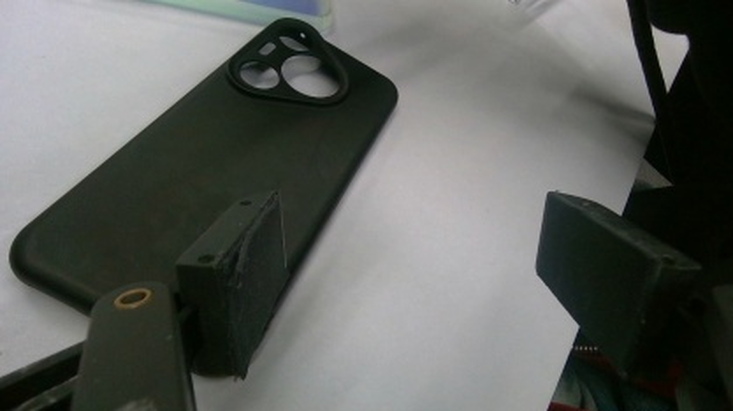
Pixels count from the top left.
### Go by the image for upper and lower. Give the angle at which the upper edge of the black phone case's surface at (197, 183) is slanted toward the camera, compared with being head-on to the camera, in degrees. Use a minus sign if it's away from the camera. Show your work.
Normal (right, down, forward): x=0.32, y=-0.48, z=-0.82
Result: -32

